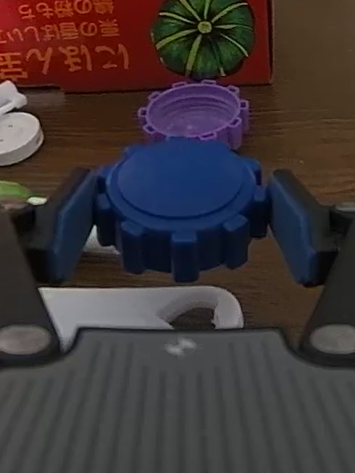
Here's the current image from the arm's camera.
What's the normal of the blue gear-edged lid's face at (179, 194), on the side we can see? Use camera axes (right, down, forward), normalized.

x=-0.05, y=-0.62, z=-0.78

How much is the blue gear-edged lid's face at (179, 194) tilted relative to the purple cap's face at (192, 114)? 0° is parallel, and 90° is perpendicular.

7 deg

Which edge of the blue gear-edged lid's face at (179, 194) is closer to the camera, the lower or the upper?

the lower edge

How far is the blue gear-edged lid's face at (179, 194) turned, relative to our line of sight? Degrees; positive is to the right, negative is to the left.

-4

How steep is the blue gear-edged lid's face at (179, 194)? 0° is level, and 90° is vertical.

6 deg

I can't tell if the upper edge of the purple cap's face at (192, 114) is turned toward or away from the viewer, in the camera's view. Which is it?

away from the viewer

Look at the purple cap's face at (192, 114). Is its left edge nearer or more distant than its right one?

more distant

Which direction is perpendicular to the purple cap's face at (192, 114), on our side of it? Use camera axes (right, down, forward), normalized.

x=-0.13, y=-0.68, z=-0.72

